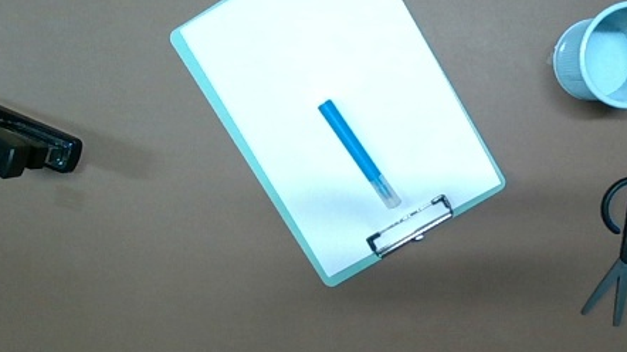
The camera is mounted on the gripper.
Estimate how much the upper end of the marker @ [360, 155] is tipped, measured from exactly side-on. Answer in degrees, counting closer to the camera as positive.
6

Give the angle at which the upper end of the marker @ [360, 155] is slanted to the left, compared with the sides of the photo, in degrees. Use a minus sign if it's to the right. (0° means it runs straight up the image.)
35

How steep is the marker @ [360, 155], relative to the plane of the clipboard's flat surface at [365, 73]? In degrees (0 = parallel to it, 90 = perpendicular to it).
5 degrees

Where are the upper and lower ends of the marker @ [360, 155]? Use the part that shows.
[323, 103] and [396, 207]

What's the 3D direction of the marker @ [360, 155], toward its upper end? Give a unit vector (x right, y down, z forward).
[-0.58, -0.81, -0.09]

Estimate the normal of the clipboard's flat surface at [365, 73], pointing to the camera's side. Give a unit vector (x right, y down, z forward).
[-0.19, 0.12, -0.97]

